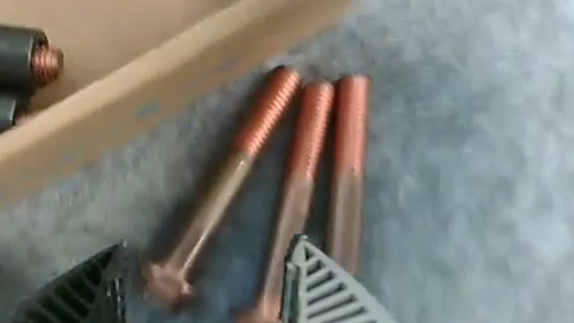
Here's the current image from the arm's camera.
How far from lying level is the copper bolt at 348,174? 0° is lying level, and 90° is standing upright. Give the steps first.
Ends: lower 343,273; upper 354,75
Axis, upper to lower (right, down, forward): x=-0.06, y=0.99, z=-0.10
Up: x=0.17, y=-0.12, z=-0.98
Result: 2 deg.
